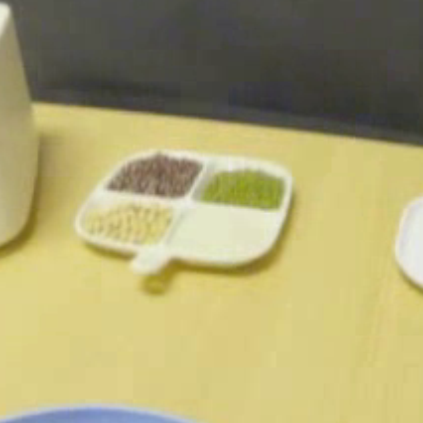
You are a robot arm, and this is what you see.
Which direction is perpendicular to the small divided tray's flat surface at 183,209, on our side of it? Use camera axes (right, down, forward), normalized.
(-0.01, -0.82, -0.57)
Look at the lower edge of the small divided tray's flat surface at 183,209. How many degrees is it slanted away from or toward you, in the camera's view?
Toward by 55 degrees
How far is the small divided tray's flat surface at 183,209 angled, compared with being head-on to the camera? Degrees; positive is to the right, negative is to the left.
-3
